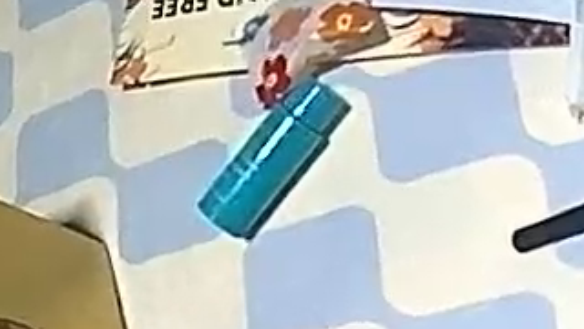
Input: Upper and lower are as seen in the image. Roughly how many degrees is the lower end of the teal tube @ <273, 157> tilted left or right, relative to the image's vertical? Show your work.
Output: Ends: lower <214, 230>; upper <332, 84>
Result: 39 degrees left
